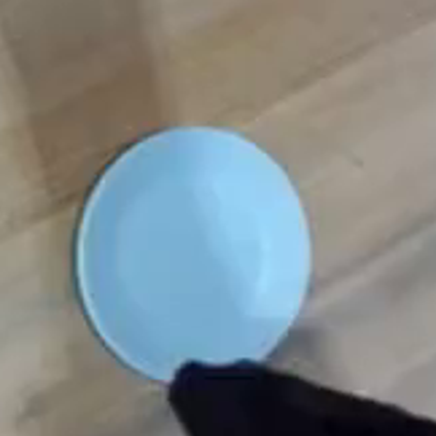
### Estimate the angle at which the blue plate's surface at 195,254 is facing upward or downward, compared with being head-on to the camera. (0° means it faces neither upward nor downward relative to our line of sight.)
2 degrees upward.

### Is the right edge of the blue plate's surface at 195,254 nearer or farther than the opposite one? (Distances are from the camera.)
Farther.

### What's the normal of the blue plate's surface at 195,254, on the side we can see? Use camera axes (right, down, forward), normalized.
[0.58, -0.06, -0.82]

